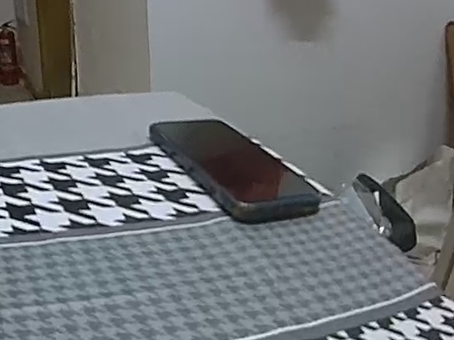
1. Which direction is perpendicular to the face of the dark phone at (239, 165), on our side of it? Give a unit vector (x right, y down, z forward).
[0.11, -0.92, -0.38]
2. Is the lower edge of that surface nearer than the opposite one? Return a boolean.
True
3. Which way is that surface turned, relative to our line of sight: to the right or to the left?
To the right
